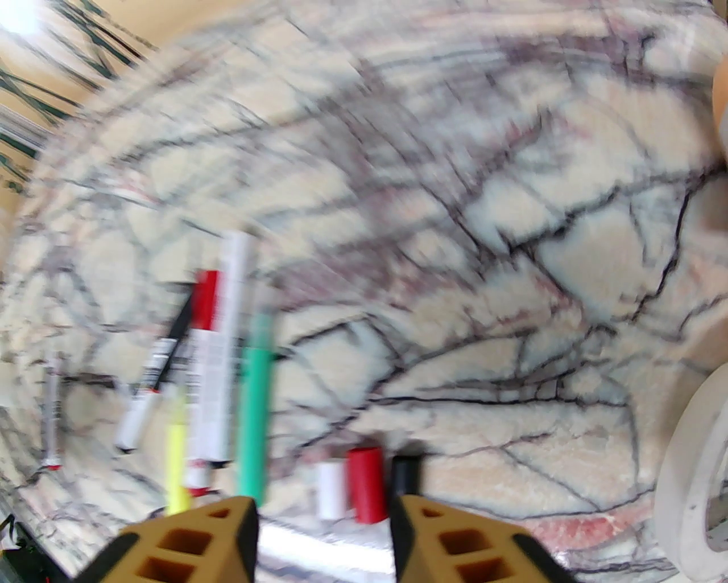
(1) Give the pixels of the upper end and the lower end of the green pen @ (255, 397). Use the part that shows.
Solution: (267, 285) and (248, 506)
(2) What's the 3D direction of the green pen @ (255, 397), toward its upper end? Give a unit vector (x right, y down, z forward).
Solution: x=0.06, y=-0.97, z=0.25
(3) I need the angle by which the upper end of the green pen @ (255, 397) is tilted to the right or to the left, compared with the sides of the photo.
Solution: To the right by 5°
